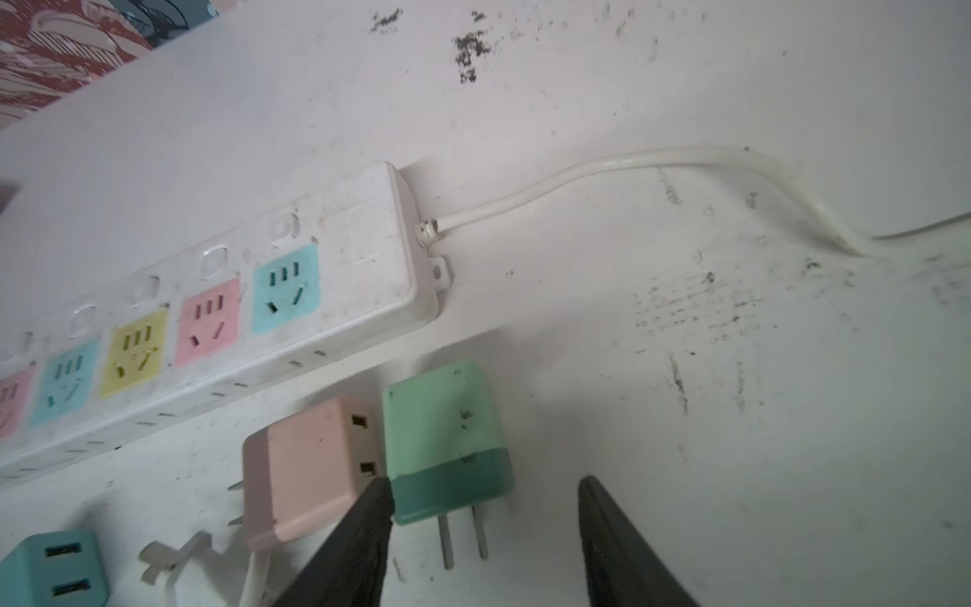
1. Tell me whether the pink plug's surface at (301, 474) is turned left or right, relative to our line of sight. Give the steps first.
Normal (right, down, forward): (-0.11, -0.31, -0.94)
Result: left
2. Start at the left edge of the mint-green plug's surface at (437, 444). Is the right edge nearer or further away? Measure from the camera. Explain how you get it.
Normal (right, down, forward): (-0.23, -0.35, -0.91)
Result: nearer
